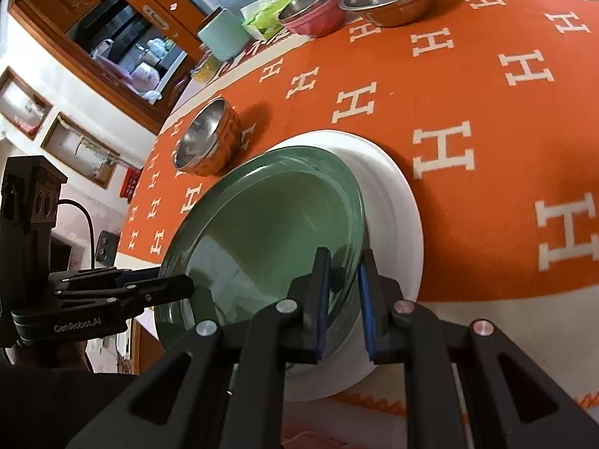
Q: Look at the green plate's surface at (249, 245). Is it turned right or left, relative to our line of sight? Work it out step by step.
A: Normal (right, down, forward): (-0.51, -0.41, -0.76)
Result: left
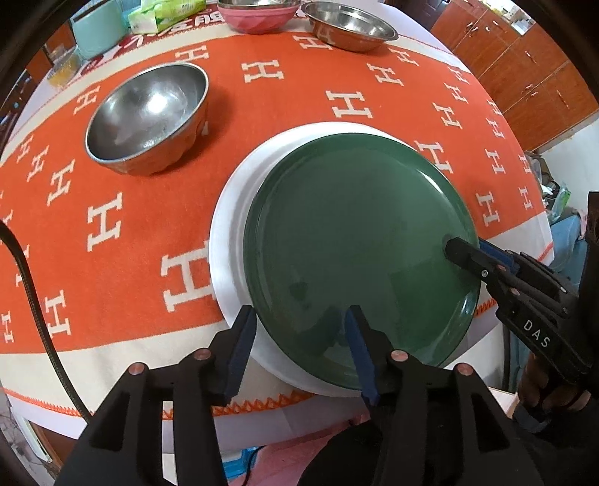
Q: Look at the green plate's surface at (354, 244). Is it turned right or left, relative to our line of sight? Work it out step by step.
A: Normal (right, down, forward): (0.12, -0.22, -0.97)
Result: right
